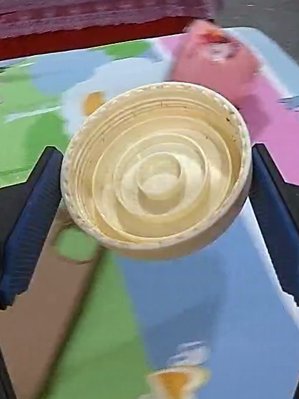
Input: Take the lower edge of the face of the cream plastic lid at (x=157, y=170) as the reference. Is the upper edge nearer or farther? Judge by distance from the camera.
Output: farther
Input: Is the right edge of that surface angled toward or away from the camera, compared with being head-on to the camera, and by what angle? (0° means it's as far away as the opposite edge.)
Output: toward the camera by 14 deg
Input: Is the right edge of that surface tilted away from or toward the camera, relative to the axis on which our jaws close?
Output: toward the camera
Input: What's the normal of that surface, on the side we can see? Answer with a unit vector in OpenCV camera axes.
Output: (-0.23, -0.32, -0.92)
